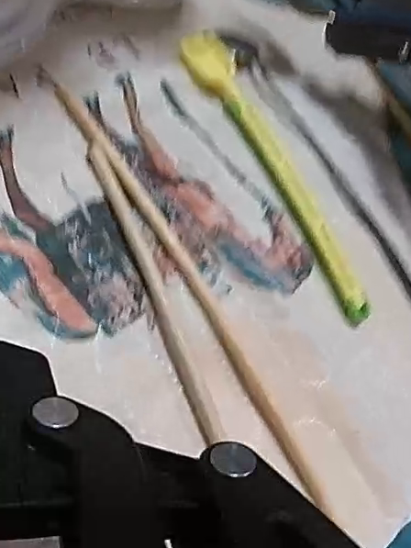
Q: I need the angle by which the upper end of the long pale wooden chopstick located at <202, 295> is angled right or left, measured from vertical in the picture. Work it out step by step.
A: Ends: upper <56, 78>; lower <324, 520>
Result: left by 31°
